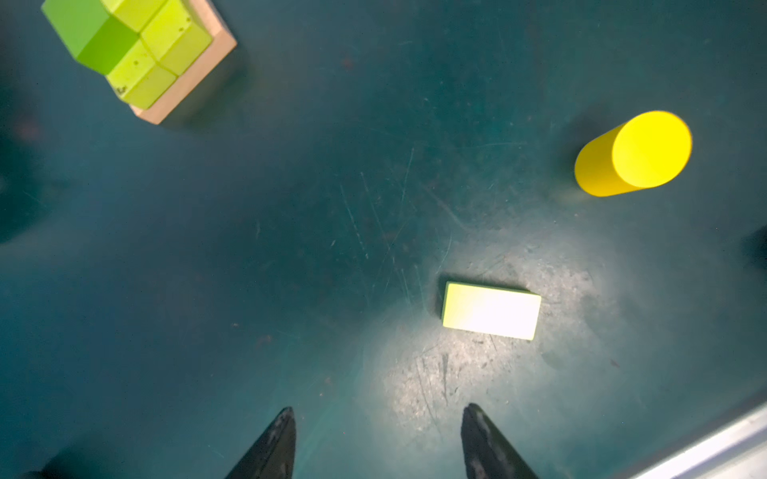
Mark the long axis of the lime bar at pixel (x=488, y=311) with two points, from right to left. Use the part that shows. (x=539, y=319) and (x=443, y=304)
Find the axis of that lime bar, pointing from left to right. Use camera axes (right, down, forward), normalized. [0.98, 0.11, -0.14]
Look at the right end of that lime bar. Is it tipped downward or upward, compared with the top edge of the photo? Down.
